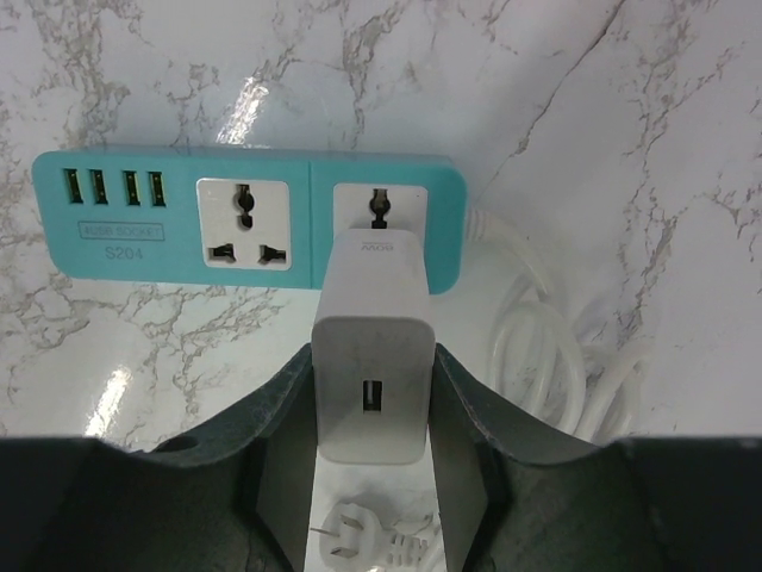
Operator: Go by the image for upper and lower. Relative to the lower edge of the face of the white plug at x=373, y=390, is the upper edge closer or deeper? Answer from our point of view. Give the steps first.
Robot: Normal (right, down, forward): [-0.01, 0.39, -0.92]
Result: closer
